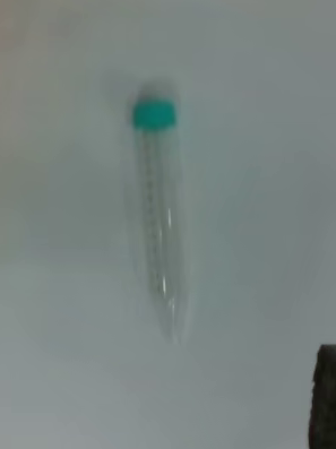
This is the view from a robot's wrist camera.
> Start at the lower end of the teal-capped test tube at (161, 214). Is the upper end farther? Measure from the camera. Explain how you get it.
Ends: upper (152, 89); lower (171, 340)
Axis, lower to upper (right, down, forward): [-0.08, -0.98, 0.16]
Result: Yes
